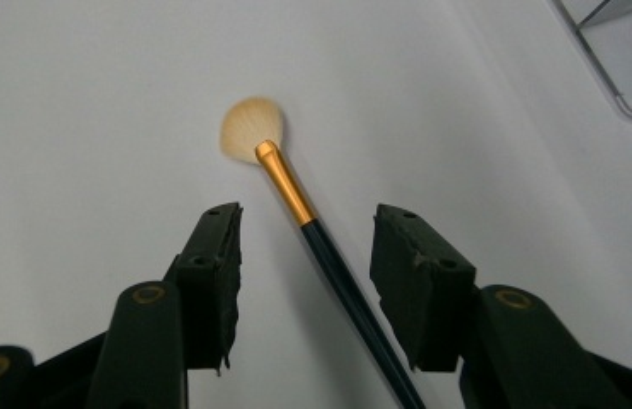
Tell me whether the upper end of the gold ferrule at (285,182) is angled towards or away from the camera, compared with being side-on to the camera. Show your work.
Ends: upper (262,143); lower (308,221)
Axis, lower to upper (right, down, forward): (-0.51, -0.85, 0.14)
Result: away
